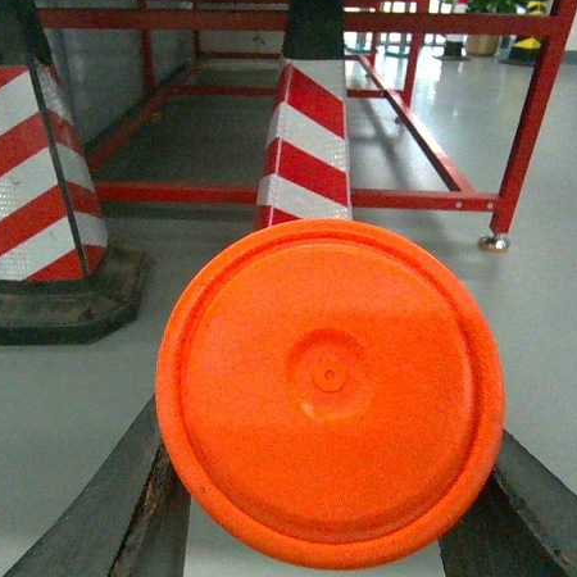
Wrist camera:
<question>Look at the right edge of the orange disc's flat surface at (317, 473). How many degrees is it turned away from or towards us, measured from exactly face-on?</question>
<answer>away by 4 degrees</answer>
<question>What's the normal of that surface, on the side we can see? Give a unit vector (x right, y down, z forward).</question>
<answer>x=0.01, y=-0.13, z=-0.99</answer>
